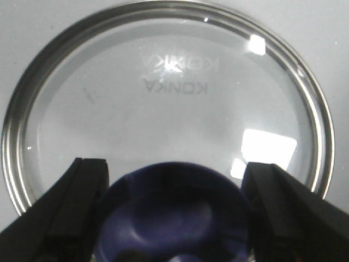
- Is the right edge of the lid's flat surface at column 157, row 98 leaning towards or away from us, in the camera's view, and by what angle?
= 4 deg towards.
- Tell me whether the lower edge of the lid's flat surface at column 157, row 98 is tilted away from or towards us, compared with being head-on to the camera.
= Away.
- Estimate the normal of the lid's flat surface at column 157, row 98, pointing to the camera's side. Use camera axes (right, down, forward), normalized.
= [0.00, 0.32, -0.95]
